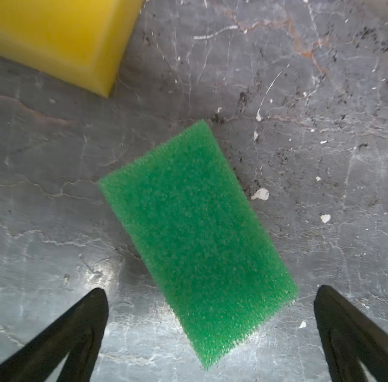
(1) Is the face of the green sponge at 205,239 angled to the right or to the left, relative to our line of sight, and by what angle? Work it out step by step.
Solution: Normal (right, down, forward): (0.09, 0.01, -1.00)
Result: To the right by 8°
